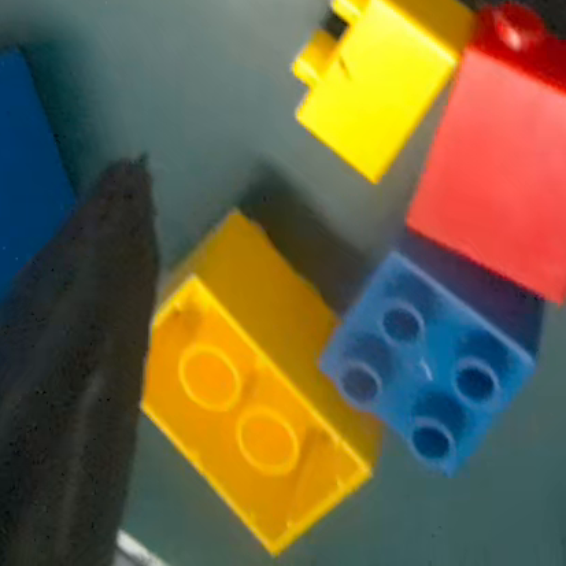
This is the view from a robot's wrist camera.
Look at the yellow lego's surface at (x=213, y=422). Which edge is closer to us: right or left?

the right edge

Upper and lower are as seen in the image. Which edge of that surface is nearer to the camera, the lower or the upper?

the upper edge

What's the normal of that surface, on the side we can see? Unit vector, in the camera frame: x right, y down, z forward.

x=-0.22, y=0.59, z=-0.78

